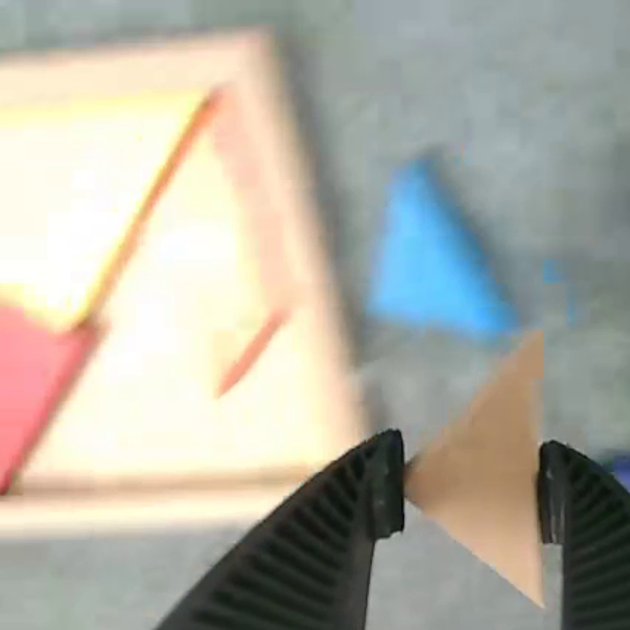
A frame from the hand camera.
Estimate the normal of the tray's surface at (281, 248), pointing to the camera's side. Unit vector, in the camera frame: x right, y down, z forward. [-0.27, 0.48, -0.83]
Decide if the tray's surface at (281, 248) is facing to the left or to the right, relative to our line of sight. Left
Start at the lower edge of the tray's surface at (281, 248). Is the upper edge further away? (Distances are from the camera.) Nope
